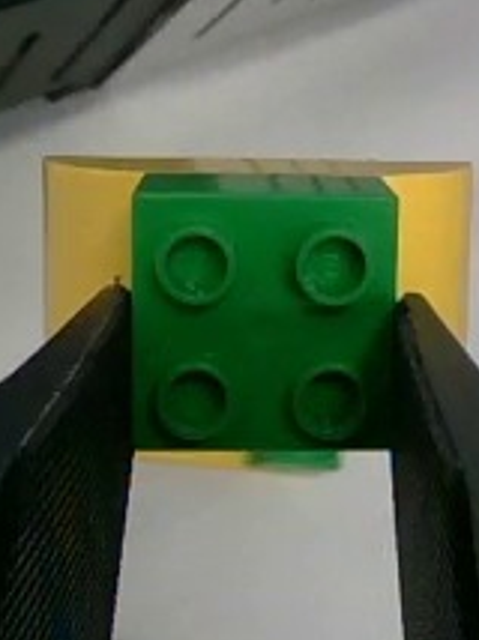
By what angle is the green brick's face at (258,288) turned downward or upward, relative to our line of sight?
downward by 6°
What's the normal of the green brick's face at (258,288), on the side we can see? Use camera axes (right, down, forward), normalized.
x=-0.01, y=0.13, z=-0.99
